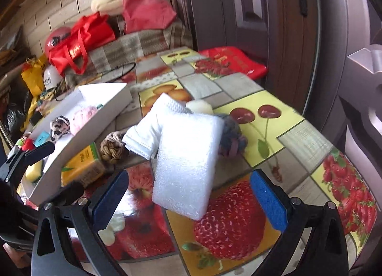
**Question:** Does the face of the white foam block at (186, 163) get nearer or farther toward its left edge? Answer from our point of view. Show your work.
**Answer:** Normal (right, down, forward): [-0.39, -0.14, -0.91]
Result: farther

